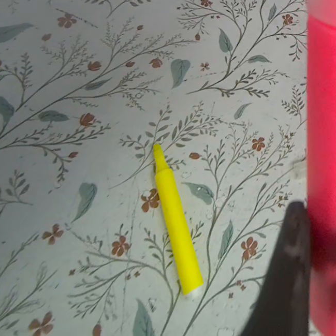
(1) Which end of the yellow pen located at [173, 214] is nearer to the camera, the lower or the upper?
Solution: the lower end
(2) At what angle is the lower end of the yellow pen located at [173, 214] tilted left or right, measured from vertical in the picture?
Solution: 14 degrees right
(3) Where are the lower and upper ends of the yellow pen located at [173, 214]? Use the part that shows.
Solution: [193, 291] and [156, 144]
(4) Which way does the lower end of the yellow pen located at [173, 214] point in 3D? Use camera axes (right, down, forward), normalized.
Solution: x=0.31, y=0.91, z=-0.29
